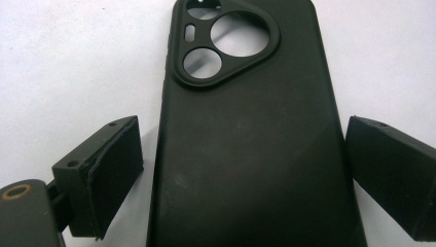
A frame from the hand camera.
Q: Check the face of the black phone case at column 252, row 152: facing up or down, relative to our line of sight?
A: Up
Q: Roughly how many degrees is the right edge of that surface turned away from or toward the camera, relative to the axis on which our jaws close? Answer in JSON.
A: {"direction": "toward", "degrees": 1}
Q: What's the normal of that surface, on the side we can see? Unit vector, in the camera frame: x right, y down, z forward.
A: (-0.02, -0.38, -0.93)
